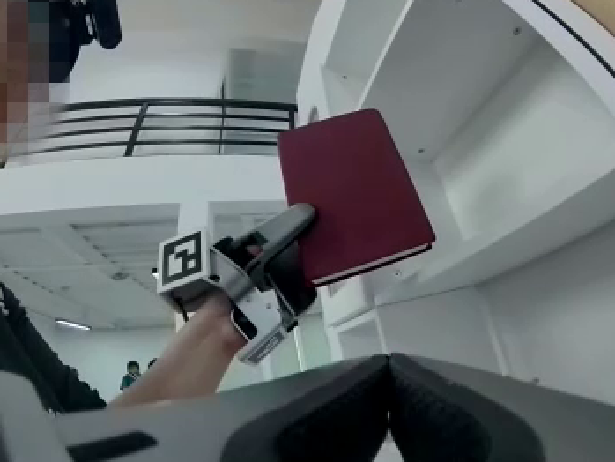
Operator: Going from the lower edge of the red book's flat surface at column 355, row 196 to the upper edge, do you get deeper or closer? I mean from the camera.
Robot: deeper
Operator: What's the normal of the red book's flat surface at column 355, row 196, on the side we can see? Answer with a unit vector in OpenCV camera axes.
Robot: x=-0.24, y=-0.35, z=-0.91
